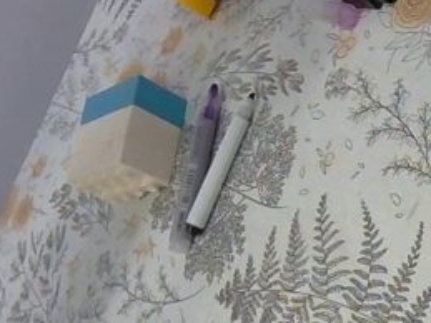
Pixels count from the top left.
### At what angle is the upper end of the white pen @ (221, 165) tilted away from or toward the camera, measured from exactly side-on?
Away from the camera by 6°

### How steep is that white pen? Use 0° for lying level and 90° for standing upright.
2°

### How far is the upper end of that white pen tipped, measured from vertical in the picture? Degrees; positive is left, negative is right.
-24

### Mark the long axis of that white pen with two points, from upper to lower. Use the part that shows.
(253, 93) and (189, 235)

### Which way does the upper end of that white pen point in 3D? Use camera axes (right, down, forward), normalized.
[0.42, -0.90, 0.10]

